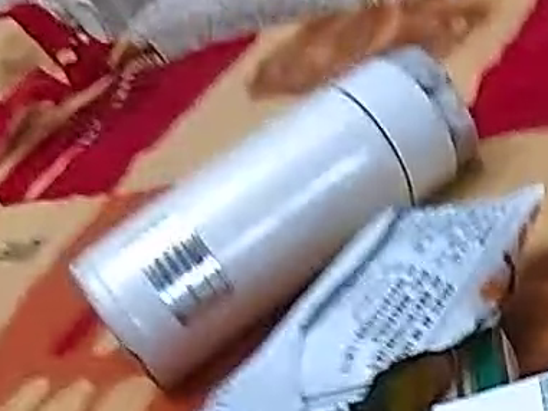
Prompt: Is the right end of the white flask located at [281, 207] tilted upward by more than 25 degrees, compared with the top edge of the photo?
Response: Yes

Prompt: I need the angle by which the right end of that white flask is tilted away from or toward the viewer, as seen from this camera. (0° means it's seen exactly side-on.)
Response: Away from the viewer by 11 degrees

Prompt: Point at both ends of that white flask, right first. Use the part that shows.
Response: [454, 83] and [116, 342]

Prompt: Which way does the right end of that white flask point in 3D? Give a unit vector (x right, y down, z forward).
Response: (0.78, -0.60, 0.18)

